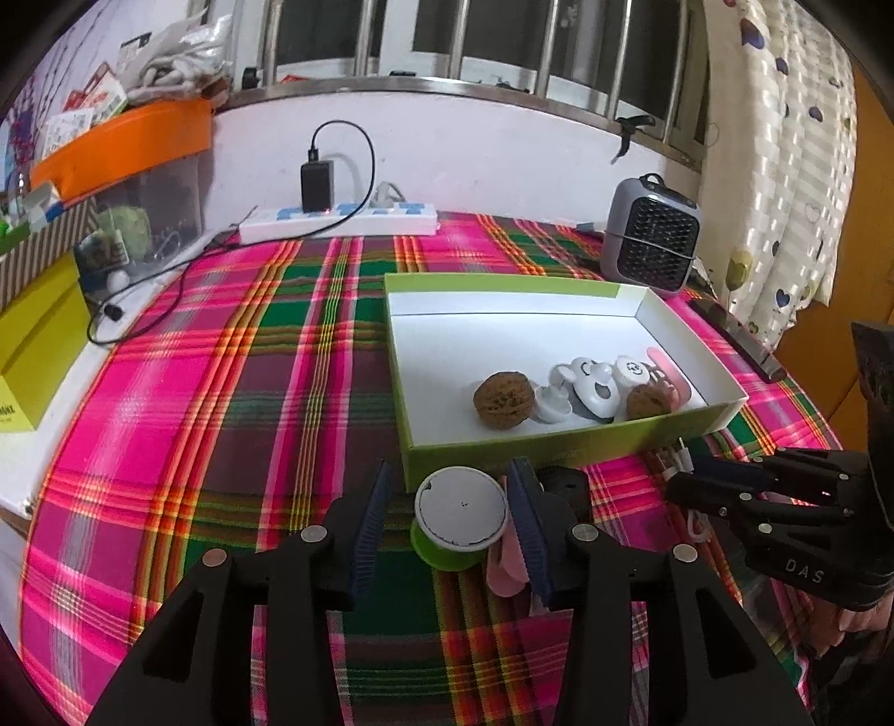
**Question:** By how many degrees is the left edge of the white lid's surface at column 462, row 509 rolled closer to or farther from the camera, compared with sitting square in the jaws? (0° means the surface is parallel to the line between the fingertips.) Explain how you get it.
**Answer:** Normal (right, down, forward): (0.12, -0.74, -0.66)
Line between the fingertips: (1.00, 0.01, 0.01)
Result: 6 degrees closer to the camera

